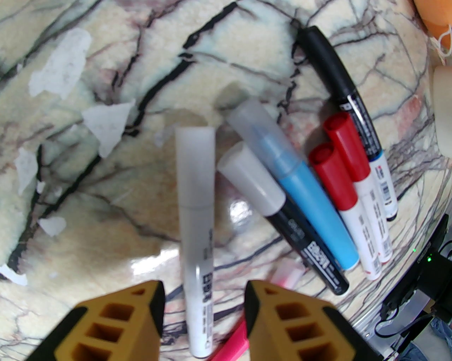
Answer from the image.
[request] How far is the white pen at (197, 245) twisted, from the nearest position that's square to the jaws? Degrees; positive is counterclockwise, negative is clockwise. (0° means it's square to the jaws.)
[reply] 1
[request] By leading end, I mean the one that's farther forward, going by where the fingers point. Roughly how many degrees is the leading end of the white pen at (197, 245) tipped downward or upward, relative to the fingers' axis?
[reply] Up by 75°.
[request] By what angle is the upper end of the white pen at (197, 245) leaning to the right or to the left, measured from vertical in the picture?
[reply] Left by 1°.
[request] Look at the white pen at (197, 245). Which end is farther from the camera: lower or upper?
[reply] Lower.
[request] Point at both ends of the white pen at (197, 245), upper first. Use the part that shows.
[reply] (195, 126) and (200, 358)
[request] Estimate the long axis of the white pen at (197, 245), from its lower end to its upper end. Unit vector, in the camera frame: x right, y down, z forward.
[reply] [0.01, -0.97, -0.23]
